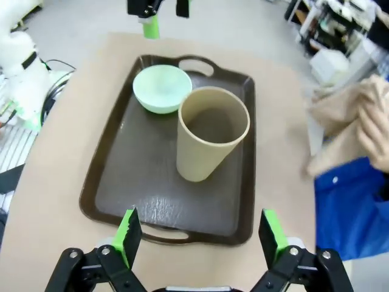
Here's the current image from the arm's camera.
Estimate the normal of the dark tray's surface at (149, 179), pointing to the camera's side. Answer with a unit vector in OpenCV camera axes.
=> [0.14, -0.47, -0.87]
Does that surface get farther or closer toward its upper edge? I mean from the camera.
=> farther
